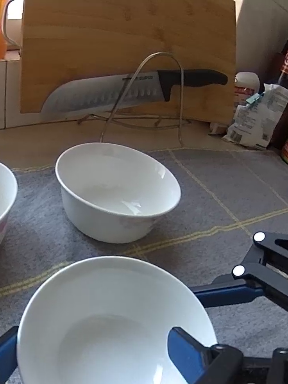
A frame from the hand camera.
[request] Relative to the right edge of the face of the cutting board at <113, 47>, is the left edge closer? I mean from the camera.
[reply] yes
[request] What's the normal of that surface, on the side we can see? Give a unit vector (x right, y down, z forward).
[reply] (0.53, 0.26, -0.81)
